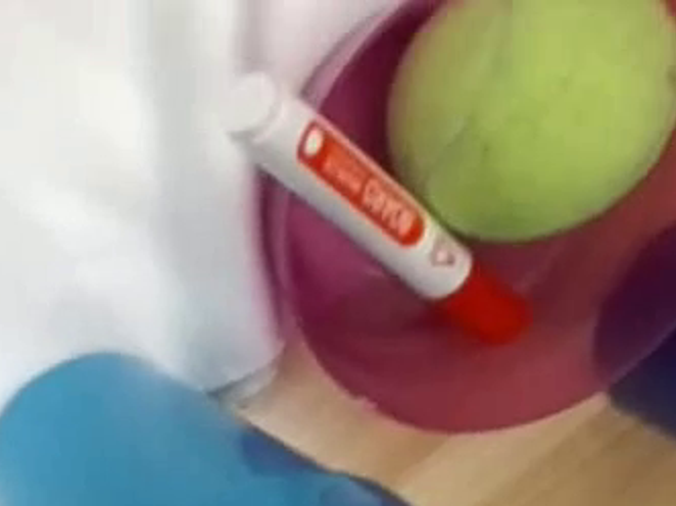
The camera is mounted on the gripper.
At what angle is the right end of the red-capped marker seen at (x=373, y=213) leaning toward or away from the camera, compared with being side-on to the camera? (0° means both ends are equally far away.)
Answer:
Away from the camera by 51°.
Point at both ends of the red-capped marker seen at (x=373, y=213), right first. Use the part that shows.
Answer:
(x=515, y=338) and (x=235, y=91)
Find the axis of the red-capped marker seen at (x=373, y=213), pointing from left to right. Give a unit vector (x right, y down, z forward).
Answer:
[0.49, 0.42, 0.77]
